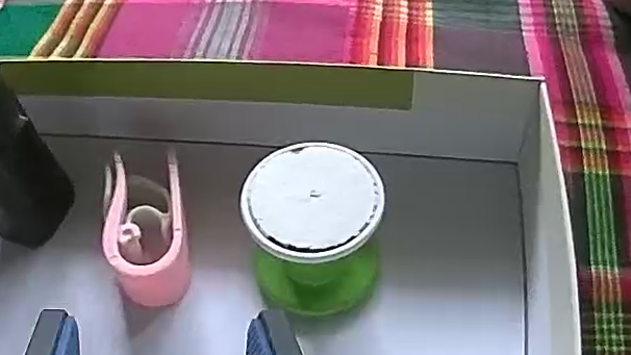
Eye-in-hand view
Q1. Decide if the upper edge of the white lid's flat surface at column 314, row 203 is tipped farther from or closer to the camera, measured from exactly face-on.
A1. Farther.

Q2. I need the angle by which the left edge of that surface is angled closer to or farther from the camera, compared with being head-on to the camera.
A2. Farther by 3 degrees.

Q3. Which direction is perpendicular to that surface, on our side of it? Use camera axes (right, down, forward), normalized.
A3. (-0.04, -0.61, -0.79)

